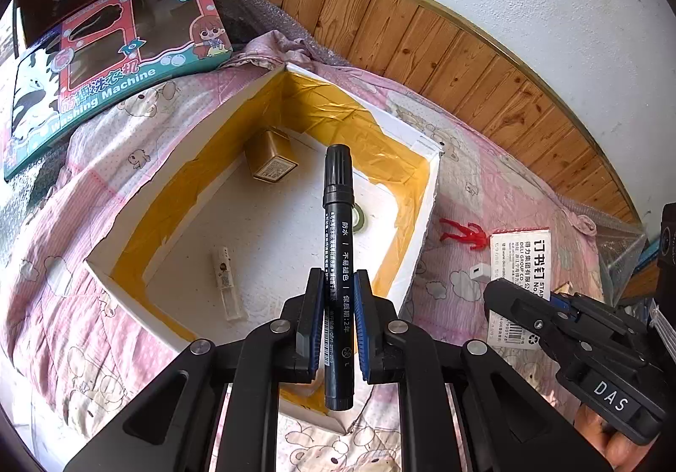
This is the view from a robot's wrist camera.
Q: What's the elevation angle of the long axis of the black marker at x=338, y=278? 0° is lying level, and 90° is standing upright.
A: 11 degrees
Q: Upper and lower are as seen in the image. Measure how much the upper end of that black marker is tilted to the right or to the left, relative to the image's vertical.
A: 0 degrees
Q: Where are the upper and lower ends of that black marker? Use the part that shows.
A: x=338, y=144 and x=338, y=410
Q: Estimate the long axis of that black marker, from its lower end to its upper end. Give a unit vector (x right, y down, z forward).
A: x=0.00, y=-0.98, z=0.21
